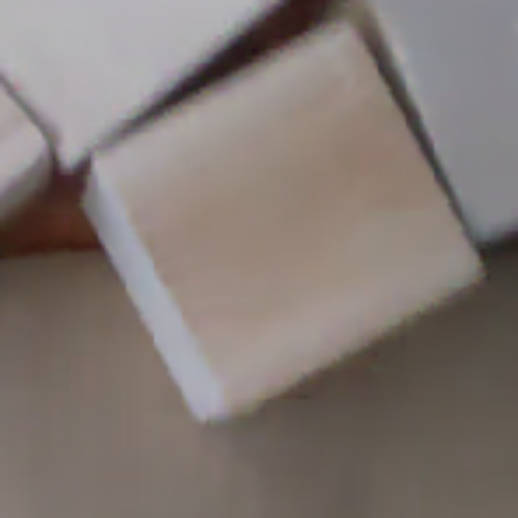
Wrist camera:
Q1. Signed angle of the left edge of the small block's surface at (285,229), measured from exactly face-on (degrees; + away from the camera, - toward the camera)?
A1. -9

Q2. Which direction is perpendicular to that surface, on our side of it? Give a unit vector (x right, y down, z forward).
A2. [0.14, -0.06, -0.99]

